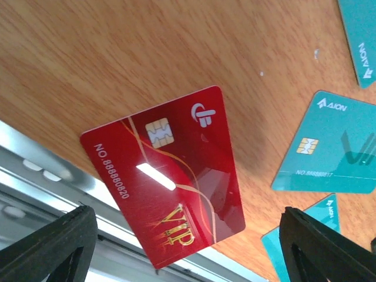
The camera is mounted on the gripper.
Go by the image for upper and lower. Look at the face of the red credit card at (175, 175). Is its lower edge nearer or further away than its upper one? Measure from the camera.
Further away.
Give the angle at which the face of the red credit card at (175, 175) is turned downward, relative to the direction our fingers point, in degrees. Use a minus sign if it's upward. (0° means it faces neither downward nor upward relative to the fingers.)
1
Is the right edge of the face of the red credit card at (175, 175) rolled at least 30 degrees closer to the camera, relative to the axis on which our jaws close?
No.
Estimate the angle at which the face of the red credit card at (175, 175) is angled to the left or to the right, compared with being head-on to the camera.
Right by 18 degrees.
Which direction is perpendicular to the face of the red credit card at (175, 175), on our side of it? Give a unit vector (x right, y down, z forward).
x=0.29, y=0.44, z=-0.85
